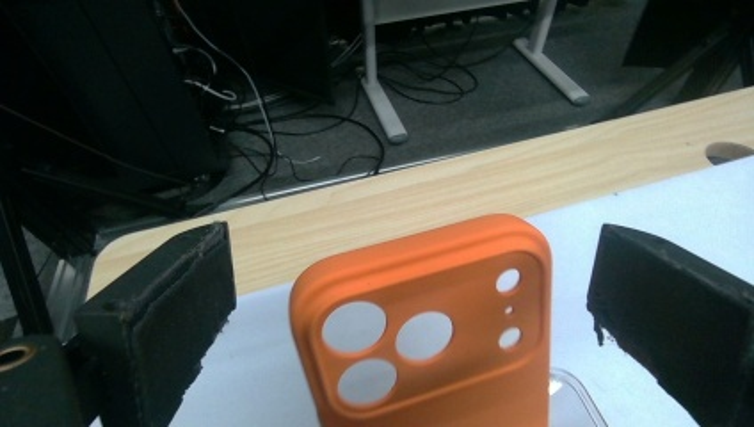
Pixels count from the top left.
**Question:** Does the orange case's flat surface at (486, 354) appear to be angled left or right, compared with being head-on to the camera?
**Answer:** Right.

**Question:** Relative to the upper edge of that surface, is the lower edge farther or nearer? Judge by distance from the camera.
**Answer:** Farther.

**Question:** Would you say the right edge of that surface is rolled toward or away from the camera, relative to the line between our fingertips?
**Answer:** Away.

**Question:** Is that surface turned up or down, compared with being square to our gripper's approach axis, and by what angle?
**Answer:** 3 deg down.

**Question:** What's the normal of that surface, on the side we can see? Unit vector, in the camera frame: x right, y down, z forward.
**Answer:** [0.21, 0.35, -0.91]

